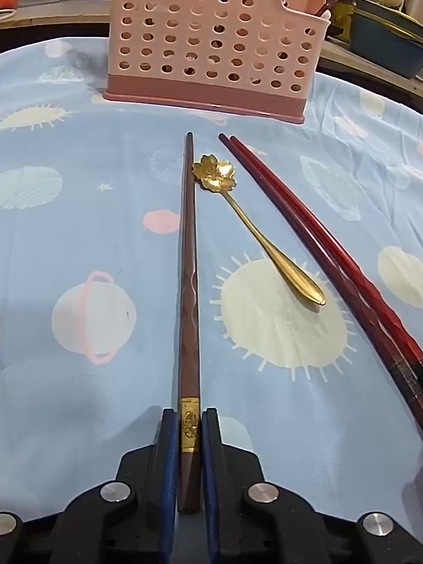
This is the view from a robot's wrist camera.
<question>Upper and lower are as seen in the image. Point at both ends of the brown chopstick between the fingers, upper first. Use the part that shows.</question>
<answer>column 188, row 132 and column 189, row 513</answer>
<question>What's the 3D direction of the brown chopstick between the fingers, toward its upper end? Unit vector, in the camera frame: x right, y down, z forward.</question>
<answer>(-0.04, -0.74, 0.67)</answer>
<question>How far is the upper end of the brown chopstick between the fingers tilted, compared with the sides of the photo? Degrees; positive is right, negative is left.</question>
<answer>0</answer>
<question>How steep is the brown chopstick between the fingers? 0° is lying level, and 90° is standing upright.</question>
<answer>1°</answer>
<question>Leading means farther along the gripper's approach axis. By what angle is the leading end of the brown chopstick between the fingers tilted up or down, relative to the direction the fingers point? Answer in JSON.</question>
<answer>{"direction": "up", "degrees": 39}</answer>
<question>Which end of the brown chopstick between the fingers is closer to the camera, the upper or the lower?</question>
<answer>Lower</answer>
